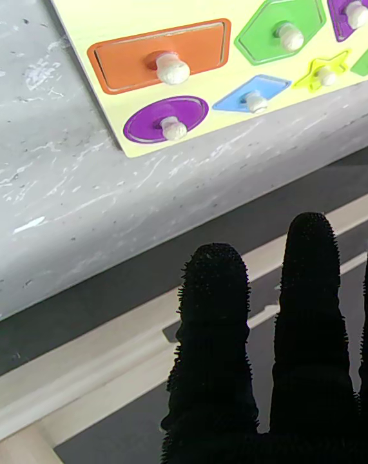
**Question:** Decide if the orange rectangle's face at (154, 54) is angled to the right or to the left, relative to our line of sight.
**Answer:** Right

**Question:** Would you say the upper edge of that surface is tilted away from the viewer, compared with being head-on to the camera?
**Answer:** Nope

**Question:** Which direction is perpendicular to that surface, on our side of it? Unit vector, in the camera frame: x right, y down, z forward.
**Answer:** (0.47, 0.86, -0.23)

